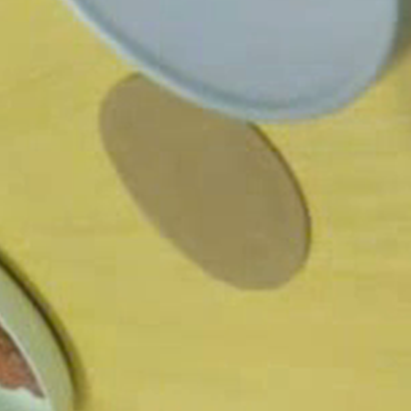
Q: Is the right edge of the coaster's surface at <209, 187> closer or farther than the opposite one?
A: Closer.
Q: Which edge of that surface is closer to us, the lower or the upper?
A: Upper.
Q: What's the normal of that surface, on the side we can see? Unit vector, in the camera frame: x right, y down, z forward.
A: [-0.63, 0.52, -0.57]
